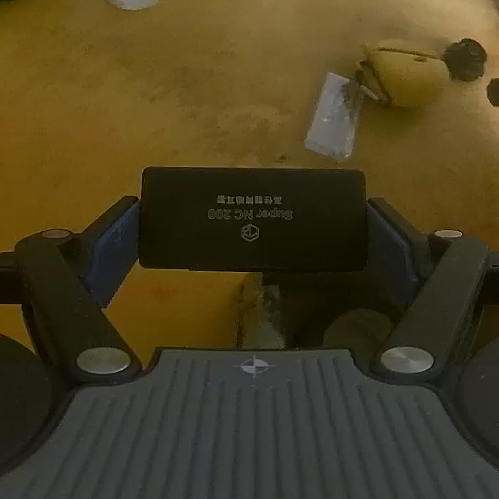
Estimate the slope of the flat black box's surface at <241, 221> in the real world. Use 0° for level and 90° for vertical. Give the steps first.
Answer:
Normal (right, down, forward): [-0.01, -0.11, -0.99]
Up: [0.21, -0.29, -0.93]
Result: 17°
